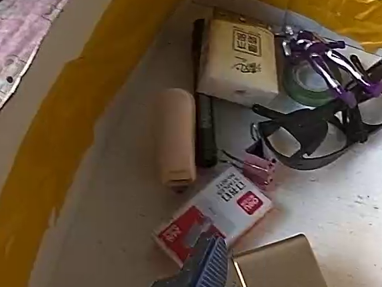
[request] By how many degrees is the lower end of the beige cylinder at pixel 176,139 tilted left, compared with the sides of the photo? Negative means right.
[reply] 1
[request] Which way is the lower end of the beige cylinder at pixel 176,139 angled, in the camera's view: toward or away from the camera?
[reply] toward
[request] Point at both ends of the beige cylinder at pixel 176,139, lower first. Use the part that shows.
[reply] 176,190 and 177,88
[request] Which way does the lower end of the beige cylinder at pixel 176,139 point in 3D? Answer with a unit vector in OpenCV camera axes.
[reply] (0.00, 0.99, -0.16)
